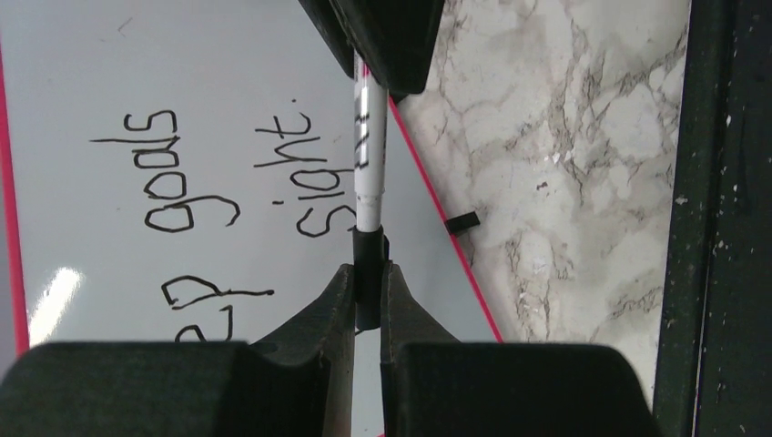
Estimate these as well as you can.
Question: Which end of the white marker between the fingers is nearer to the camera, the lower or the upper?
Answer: the upper end

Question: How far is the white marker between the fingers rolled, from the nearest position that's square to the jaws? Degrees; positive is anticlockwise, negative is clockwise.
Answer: -1

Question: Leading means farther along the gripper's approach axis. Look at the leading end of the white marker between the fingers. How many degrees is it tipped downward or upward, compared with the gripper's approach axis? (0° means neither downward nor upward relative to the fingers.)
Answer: upward by 65 degrees

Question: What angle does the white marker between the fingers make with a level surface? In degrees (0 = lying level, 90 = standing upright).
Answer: 26 degrees

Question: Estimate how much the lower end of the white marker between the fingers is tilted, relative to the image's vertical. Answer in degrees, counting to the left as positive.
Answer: 0

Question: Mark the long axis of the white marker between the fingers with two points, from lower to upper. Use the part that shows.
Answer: (369, 231) and (369, 52)

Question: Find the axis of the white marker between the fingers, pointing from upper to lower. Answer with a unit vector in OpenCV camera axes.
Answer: [-0.02, 0.91, 0.42]

